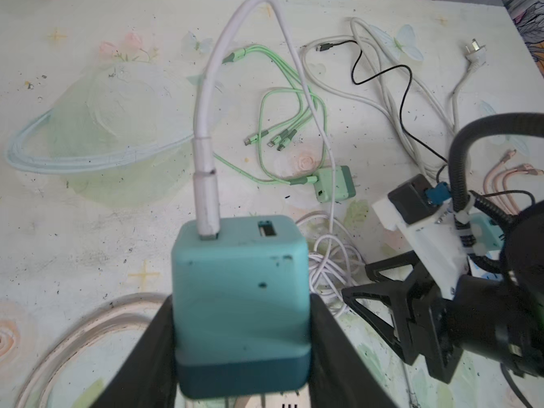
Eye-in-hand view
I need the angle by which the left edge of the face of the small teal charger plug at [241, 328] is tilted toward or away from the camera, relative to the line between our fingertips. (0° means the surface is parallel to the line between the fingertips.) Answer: Toward by 1 degree
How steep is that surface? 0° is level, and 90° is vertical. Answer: 29 degrees
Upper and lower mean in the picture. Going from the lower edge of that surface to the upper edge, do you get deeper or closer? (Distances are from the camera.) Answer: Closer
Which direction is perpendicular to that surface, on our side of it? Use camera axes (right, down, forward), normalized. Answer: [0.13, 0.27, -0.95]
